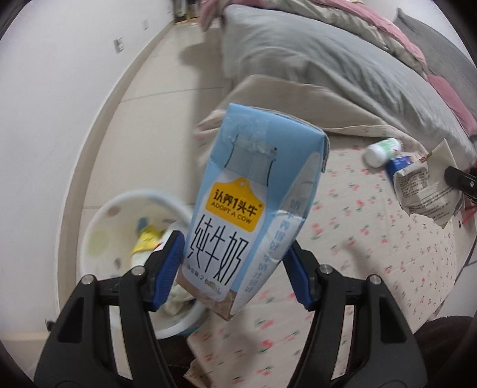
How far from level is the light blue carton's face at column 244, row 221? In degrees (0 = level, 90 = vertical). 36°
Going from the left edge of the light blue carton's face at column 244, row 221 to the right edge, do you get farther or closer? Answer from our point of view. Closer
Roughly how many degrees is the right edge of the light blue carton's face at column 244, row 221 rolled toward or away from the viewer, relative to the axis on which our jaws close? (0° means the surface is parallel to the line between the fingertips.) 24° toward
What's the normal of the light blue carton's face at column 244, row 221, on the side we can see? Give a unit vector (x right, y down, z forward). (-0.36, 0.03, -0.93)
